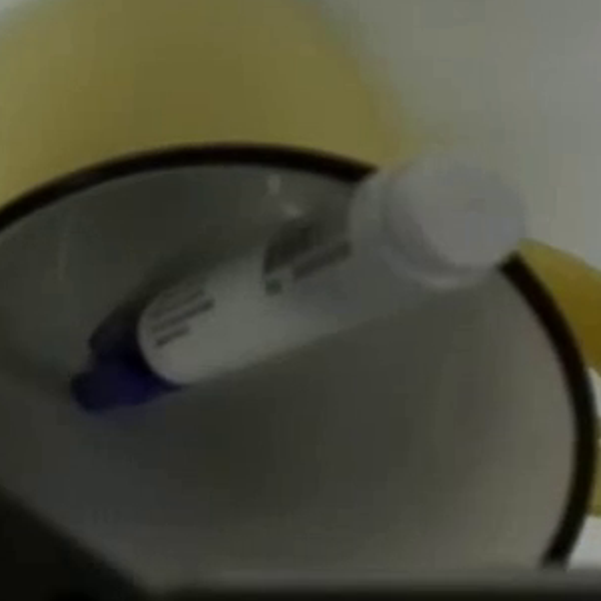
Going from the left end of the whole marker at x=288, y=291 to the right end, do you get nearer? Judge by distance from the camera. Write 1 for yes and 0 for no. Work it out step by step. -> Ends: right x=516, y=191; left x=70, y=387
Axis, left to right (right, down, forward): x=0.39, y=-0.17, z=-0.90
Result: 1
